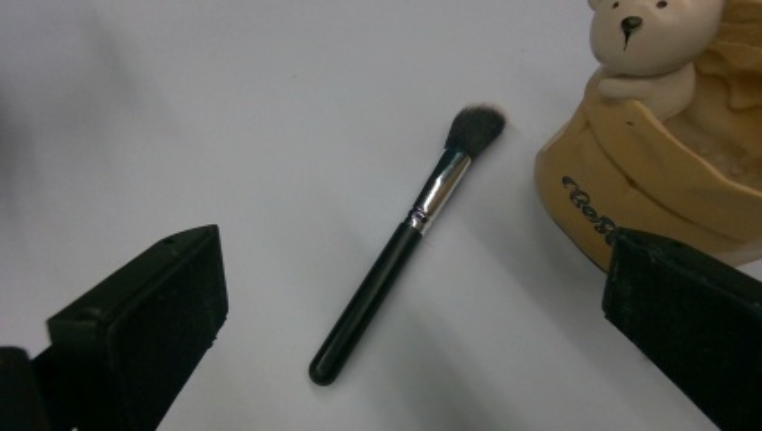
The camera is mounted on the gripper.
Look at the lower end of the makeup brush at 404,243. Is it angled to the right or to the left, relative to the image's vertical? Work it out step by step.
Ends: lower 315,383; upper 490,106
Result: To the left

